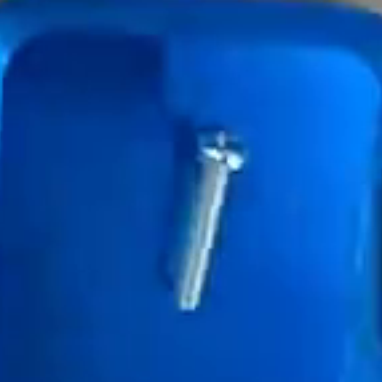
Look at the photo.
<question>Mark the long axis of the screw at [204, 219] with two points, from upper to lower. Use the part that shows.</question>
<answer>[224, 131] and [184, 311]</answer>
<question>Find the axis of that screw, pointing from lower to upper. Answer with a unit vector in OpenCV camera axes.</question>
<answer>(0.20, -0.89, -0.41)</answer>
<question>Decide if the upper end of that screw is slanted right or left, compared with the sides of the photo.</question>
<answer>right</answer>
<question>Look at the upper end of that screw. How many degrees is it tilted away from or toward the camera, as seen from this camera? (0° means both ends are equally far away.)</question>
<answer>26 degrees toward</answer>
